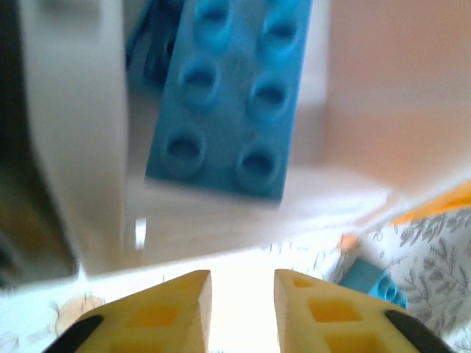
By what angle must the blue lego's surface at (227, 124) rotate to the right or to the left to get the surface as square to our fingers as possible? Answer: Turn it to the left by 6 degrees.
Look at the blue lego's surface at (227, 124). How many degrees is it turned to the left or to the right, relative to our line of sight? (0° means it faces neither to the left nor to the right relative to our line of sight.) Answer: To the right by 2 degrees.
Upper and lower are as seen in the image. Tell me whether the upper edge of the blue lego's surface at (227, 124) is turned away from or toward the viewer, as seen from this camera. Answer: Away from the viewer.
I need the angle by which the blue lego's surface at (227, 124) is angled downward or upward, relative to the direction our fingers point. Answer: Upward by 34 degrees.
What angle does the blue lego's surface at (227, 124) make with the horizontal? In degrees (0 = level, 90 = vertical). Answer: 27 degrees.
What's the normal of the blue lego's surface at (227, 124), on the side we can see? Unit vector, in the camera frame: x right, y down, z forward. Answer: [0.06, -0.15, -0.99]
